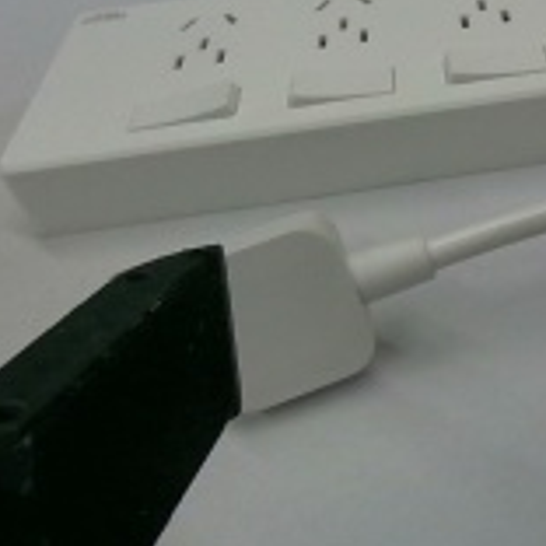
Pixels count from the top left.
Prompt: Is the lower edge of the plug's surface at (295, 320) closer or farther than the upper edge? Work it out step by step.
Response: Normal (right, down, forward): [-0.01, 0.34, -0.94]
Result: farther

